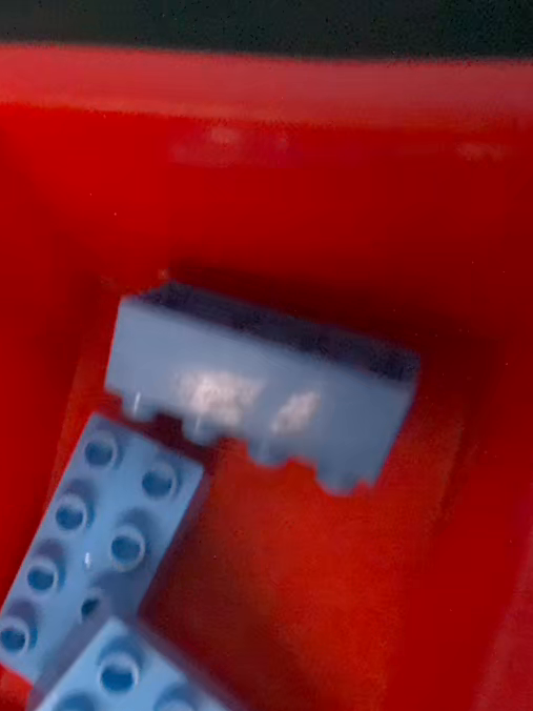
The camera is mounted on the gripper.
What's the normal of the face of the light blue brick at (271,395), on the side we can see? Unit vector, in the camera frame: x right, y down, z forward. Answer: [-0.13, 0.01, -0.99]
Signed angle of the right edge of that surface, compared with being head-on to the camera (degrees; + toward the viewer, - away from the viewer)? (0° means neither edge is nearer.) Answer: 7
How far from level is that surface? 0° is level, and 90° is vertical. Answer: 17 degrees
